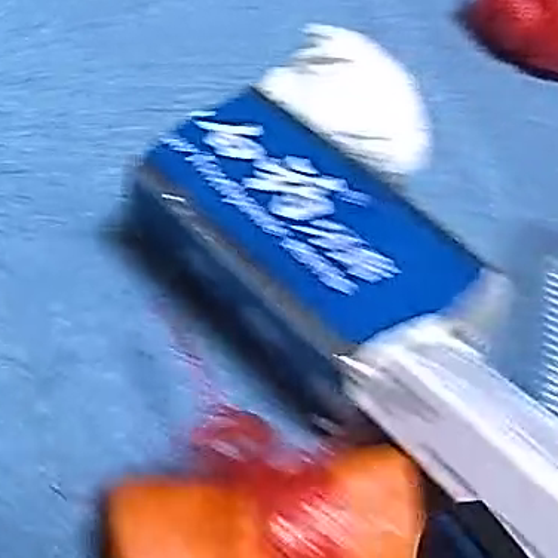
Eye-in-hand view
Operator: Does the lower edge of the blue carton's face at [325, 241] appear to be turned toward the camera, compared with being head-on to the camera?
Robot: yes
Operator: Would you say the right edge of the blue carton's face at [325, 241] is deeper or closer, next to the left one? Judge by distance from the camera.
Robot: deeper
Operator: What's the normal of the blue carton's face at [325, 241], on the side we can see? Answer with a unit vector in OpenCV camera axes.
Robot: (0.20, -0.64, -0.74)
